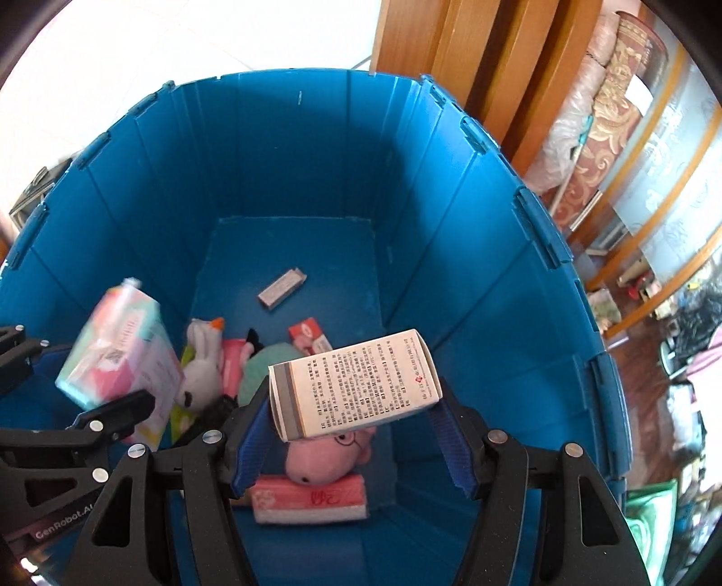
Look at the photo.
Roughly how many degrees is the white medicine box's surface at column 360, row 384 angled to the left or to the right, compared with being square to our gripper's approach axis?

3 degrees to the left

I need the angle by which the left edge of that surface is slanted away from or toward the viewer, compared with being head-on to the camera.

1 degree away from the viewer

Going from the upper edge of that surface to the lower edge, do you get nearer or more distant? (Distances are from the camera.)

Nearer

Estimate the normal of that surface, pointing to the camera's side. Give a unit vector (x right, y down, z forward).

x=-0.02, y=-0.48, z=-0.88

